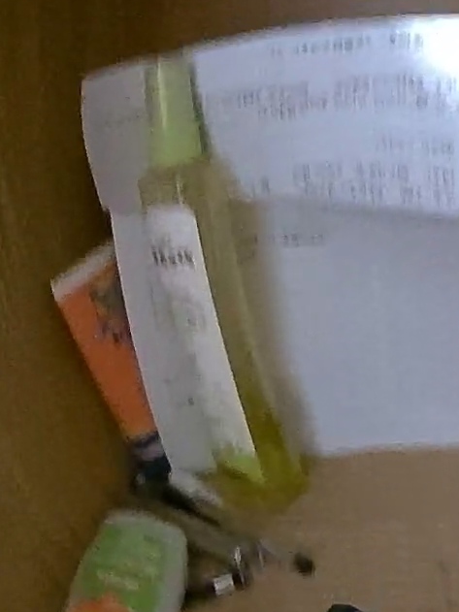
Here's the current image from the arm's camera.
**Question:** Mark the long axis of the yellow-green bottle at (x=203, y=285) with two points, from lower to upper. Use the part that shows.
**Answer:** (x=274, y=507) and (x=170, y=56)

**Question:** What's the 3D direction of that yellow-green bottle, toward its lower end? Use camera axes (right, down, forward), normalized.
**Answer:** [0.26, 0.91, 0.32]

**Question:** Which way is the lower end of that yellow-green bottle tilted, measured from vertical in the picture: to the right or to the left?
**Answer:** To the right.

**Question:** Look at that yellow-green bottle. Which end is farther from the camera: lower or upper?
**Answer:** The lower end.

